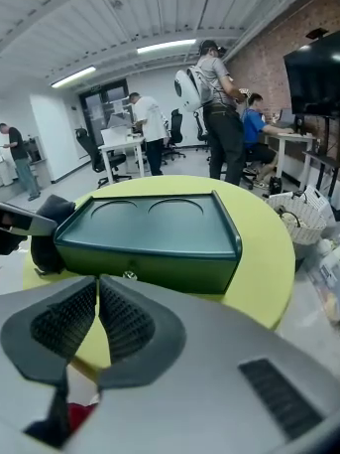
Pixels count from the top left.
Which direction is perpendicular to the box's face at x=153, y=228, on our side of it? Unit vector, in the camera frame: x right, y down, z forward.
[-0.01, -0.79, -0.61]

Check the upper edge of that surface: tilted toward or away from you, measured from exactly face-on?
Away

